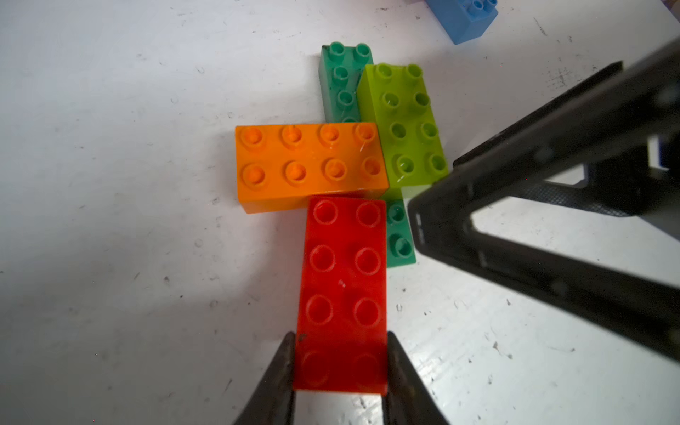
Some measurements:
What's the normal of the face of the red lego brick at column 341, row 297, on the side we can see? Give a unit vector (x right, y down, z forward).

[0.04, -0.28, -0.96]

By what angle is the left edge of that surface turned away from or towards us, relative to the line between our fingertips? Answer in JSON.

{"direction": "towards", "degrees": 2}

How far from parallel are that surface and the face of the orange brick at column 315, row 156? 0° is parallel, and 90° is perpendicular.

9°

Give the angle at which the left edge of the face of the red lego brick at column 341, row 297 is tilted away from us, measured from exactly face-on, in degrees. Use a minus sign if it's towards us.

-3

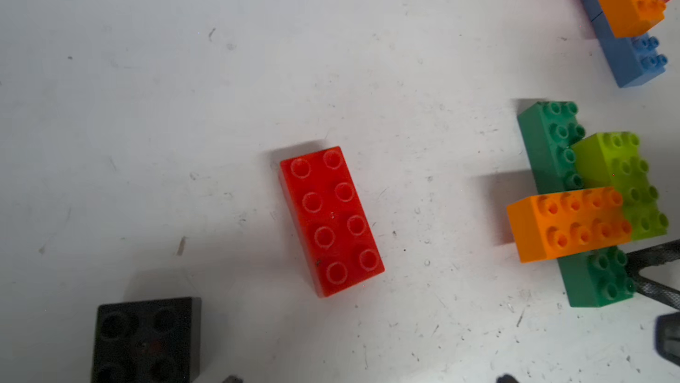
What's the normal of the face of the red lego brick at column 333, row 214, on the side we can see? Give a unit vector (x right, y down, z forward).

[0.19, -0.30, -0.94]

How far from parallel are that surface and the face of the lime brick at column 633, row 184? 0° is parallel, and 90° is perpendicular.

1°

